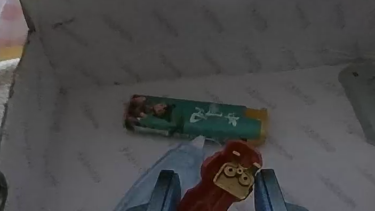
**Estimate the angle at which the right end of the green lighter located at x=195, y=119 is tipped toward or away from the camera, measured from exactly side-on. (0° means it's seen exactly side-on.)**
5° toward

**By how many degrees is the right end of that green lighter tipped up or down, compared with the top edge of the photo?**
6° down

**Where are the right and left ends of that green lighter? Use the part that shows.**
x=266, y=127 and x=124, y=111

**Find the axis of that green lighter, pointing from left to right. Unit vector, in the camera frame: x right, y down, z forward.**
x=0.99, y=0.11, z=-0.12

